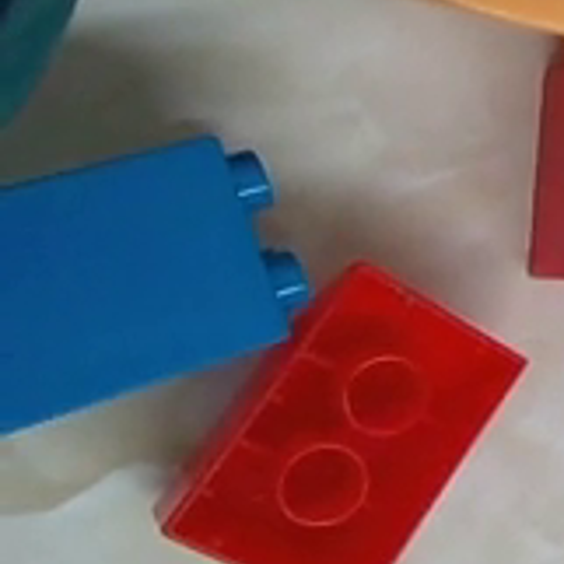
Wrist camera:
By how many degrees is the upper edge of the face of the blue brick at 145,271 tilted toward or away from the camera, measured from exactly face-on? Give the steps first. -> Normal (right, down, forward): (0.13, 0.04, -0.99)
Result: 2° toward
